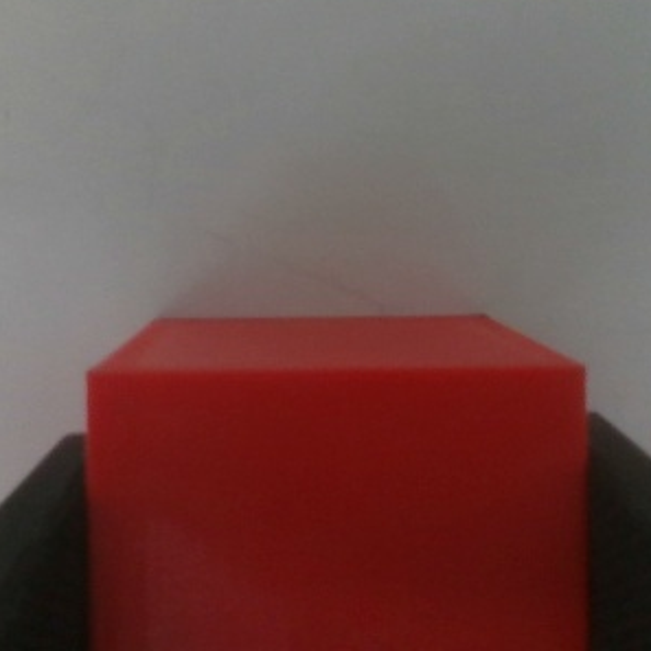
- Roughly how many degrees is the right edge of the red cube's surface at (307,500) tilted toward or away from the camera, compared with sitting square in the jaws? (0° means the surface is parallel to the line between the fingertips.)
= Away by 4°
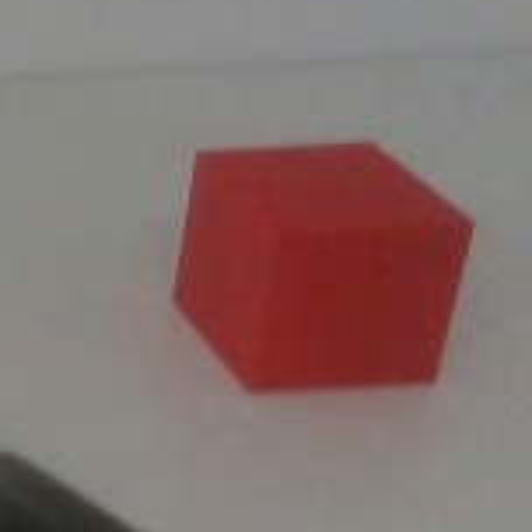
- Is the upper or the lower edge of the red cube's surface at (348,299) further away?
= Lower
